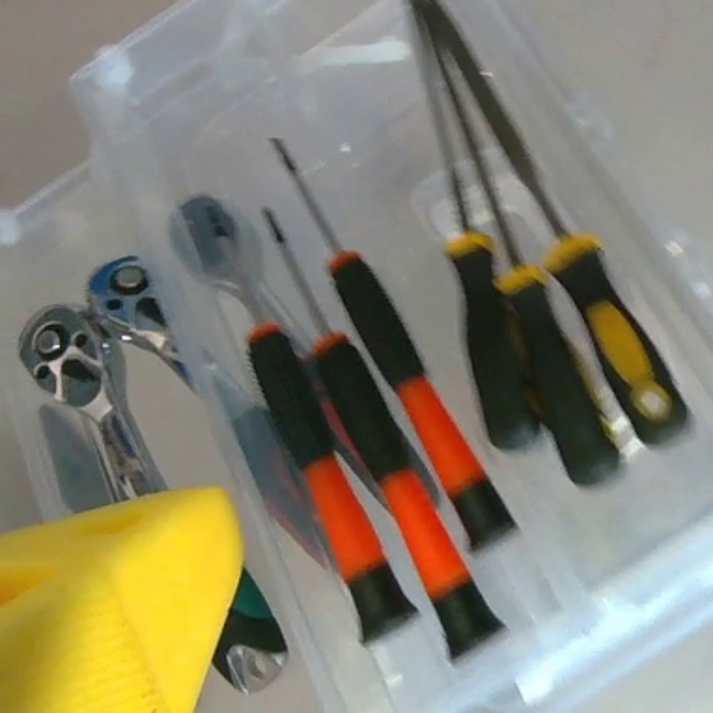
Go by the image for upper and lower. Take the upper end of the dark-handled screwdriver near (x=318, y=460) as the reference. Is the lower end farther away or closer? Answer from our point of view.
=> Closer
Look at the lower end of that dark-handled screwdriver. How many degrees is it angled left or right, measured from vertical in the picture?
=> Right by 23 degrees
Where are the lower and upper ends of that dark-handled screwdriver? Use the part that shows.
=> (x=391, y=628) and (x=248, y=297)
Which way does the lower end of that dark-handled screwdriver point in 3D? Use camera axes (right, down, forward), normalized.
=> x=0.39, y=0.83, z=-0.39
